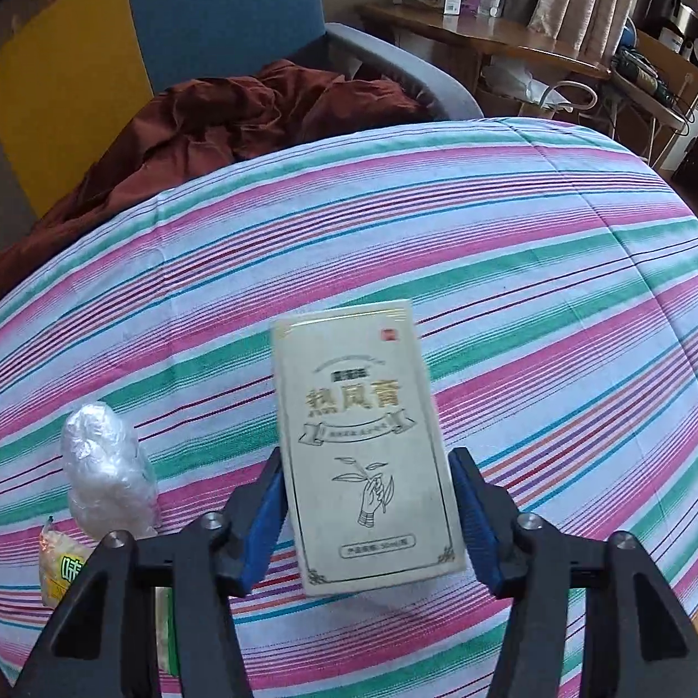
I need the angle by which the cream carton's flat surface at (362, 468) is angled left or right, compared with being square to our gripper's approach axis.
Right by 2 deg
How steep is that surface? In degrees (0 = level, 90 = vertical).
4 deg
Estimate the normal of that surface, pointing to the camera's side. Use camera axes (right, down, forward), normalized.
x=-0.02, y=-0.36, z=-0.93
